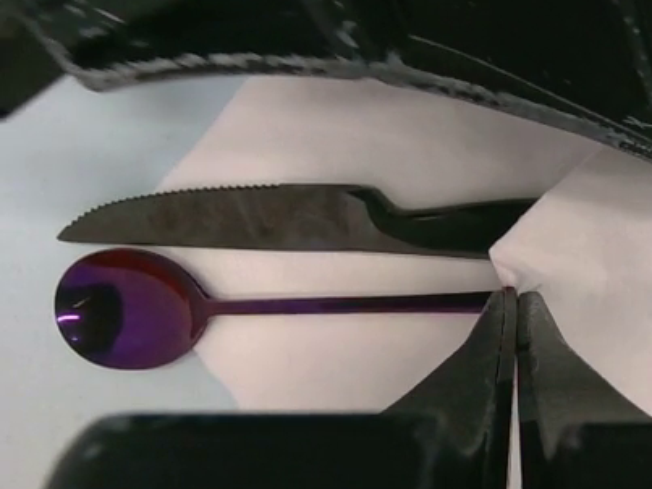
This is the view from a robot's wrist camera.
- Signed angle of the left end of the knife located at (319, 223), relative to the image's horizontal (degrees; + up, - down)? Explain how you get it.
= Ends: left (59, 213); right (532, 232)
Result: 2
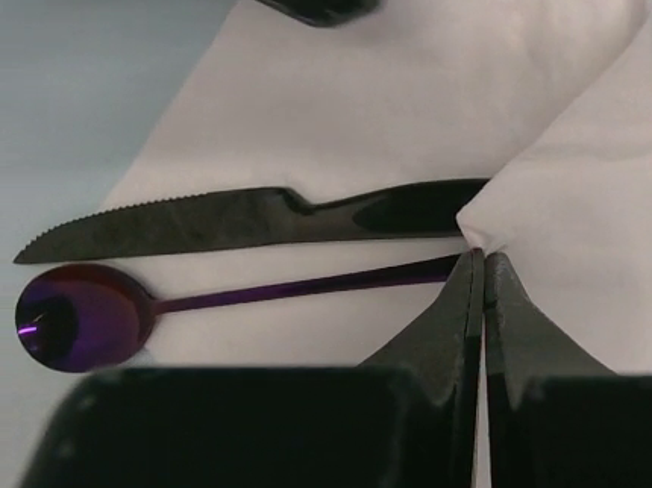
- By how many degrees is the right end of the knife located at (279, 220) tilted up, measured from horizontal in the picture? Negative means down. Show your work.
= Ends: right (489, 208); left (12, 237)
Result: 3
